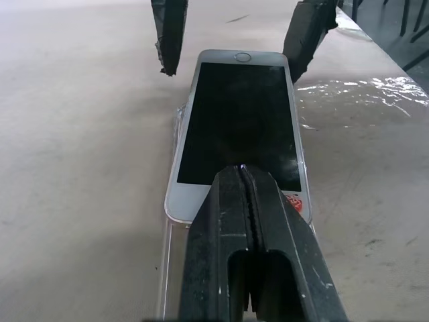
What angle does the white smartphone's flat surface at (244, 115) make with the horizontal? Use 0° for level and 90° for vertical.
5°
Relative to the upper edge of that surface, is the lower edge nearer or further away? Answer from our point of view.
nearer
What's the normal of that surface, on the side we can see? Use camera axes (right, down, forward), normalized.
x=0.05, y=-0.57, z=-0.82
